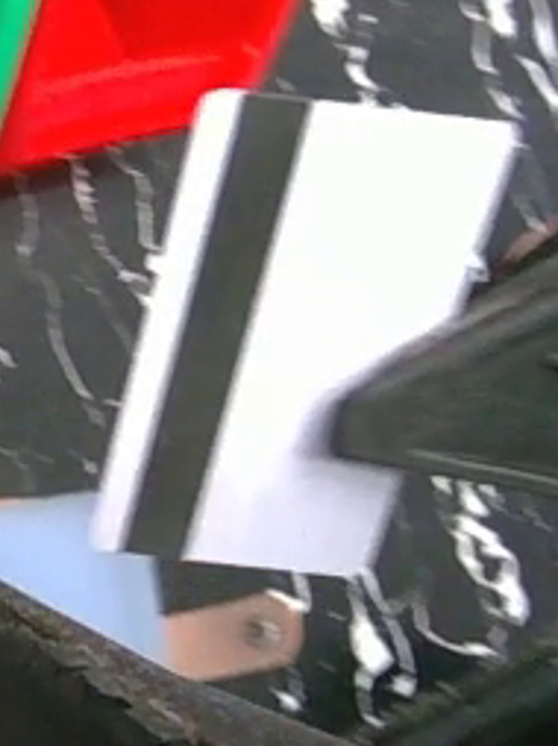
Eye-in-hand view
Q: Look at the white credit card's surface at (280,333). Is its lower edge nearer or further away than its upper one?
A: further away
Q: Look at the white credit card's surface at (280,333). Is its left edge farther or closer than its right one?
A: closer
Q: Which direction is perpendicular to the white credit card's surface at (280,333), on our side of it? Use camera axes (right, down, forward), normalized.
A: (0.43, 0.27, -0.86)
